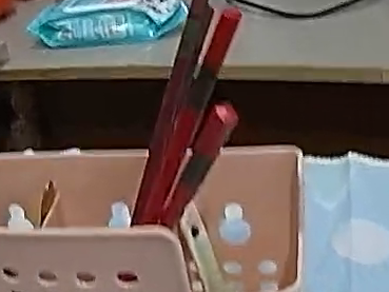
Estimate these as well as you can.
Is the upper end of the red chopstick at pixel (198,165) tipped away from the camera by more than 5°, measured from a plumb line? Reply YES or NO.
NO

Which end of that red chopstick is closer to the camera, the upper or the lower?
Upper.

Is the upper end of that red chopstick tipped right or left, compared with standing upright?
Right.

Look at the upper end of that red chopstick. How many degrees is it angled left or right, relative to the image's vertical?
Right by 28°.

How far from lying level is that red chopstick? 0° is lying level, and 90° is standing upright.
59°.

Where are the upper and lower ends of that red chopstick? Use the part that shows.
(229,104) and (166,226)

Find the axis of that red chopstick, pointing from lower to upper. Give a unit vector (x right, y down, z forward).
x=0.29, y=-0.58, z=-0.76

